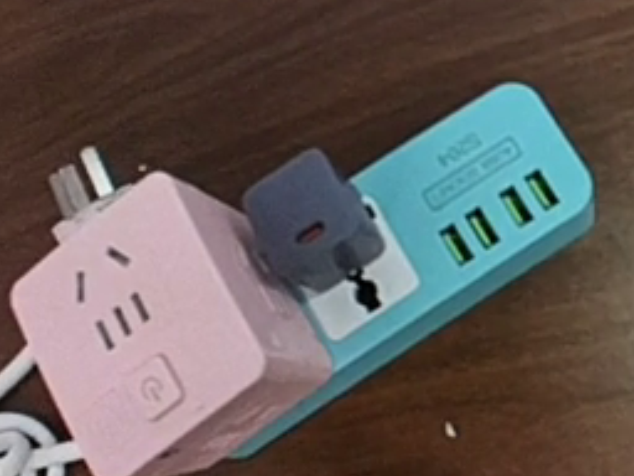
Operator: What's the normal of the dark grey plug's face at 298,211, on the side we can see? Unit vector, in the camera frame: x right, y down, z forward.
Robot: x=-0.29, y=-0.16, z=-0.94
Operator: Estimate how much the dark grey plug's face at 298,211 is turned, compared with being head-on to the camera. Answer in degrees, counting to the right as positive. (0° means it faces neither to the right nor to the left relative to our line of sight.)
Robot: -19
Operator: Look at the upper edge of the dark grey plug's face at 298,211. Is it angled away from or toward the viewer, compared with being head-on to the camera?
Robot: away
